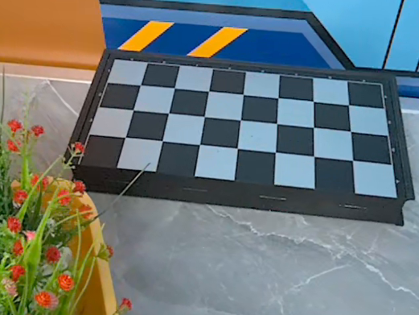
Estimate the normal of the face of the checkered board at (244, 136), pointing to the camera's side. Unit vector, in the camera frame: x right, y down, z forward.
(0.01, -0.67, -0.74)
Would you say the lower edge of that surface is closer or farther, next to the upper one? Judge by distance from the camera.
Closer
